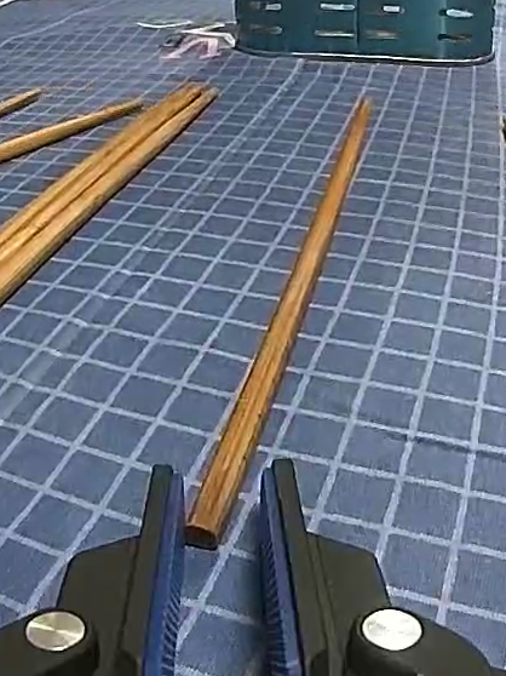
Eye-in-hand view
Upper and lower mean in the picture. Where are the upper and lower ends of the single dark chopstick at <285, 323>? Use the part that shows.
<370, 98> and <194, 546>
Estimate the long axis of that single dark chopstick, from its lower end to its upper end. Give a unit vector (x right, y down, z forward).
(0.25, -0.57, 0.78)
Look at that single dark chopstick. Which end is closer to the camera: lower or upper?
The lower end.
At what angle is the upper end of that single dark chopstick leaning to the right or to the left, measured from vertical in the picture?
To the right by 21°.
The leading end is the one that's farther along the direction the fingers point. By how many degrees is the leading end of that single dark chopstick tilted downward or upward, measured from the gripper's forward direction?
Upward by 18°.
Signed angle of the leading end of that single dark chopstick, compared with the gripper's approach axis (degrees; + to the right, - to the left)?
18
